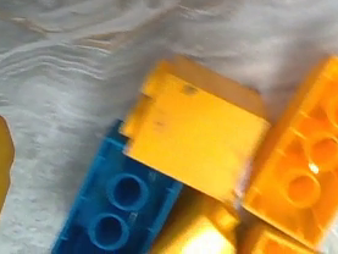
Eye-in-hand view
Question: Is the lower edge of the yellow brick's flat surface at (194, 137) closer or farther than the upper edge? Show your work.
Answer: Normal (right, down, forward): [-0.11, 0.33, -0.94]
Result: farther

